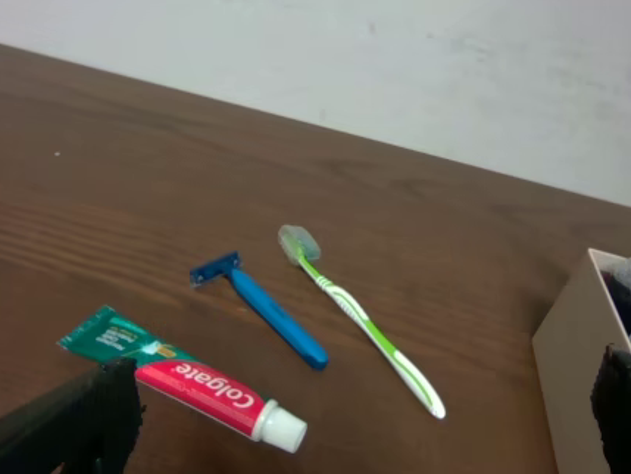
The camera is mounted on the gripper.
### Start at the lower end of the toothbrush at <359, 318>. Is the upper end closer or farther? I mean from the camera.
Farther.

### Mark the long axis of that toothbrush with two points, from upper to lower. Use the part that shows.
<279, 228> and <445, 415>

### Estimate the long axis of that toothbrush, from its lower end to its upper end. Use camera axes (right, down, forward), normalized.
(-0.55, -0.58, 0.60)

